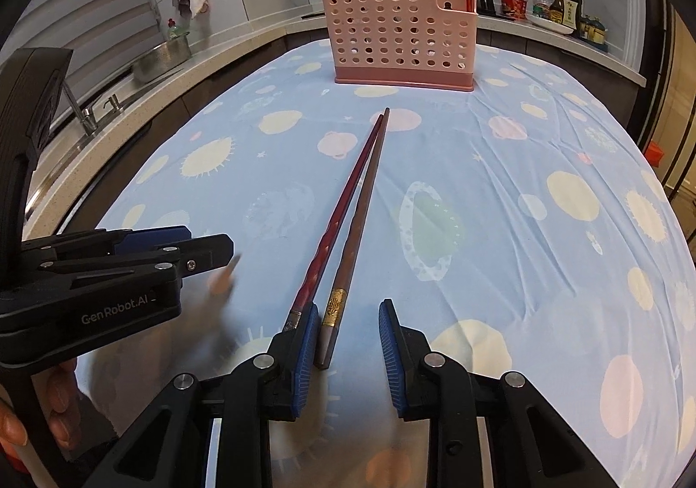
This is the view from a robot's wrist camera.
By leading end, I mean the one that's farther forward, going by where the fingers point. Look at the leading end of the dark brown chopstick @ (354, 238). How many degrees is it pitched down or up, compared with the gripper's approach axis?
up by 40°

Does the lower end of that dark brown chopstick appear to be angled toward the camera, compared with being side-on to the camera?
yes

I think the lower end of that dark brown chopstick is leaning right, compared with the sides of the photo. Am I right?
no

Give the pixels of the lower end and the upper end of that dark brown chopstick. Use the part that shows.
(319, 368) and (388, 108)

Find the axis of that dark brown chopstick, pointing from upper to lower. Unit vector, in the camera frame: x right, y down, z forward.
(-0.22, 0.80, -0.56)

